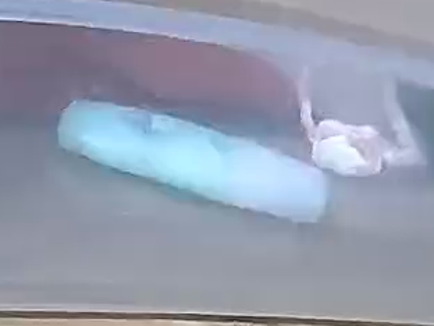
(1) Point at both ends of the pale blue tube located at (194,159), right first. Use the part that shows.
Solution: (326,206) and (61,117)
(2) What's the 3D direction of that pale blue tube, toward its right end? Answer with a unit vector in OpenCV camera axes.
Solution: (0.78, 0.27, 0.57)
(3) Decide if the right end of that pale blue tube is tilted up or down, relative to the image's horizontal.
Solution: Down.
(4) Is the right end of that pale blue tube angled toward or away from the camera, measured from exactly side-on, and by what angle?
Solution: Away from the camera by 34 degrees.
